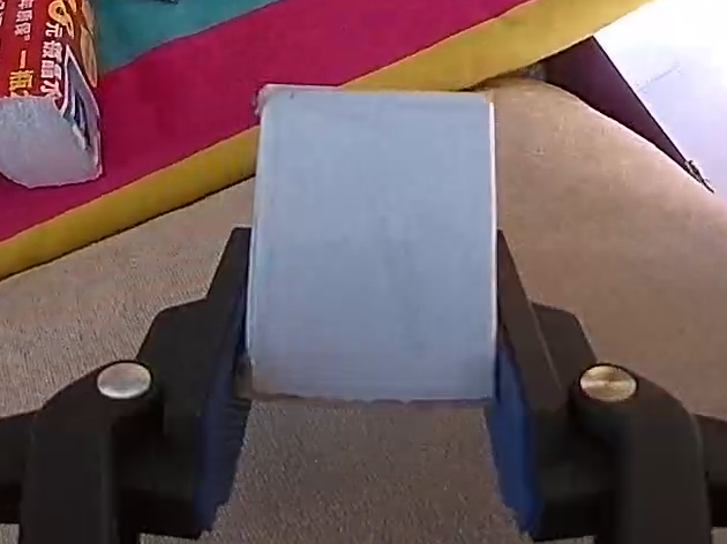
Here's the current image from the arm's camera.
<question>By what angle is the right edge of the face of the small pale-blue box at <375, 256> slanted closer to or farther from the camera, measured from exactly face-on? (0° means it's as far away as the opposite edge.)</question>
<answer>3° farther from the camera.</answer>
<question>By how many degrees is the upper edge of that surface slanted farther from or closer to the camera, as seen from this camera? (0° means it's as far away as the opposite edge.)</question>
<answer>8° farther from the camera.</answer>
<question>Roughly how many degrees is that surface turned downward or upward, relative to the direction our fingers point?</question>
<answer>39° upward.</answer>
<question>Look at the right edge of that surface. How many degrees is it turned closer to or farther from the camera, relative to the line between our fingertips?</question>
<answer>1° farther from the camera.</answer>
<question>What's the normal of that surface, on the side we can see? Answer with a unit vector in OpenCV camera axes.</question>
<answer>(0.03, -0.12, -0.99)</answer>
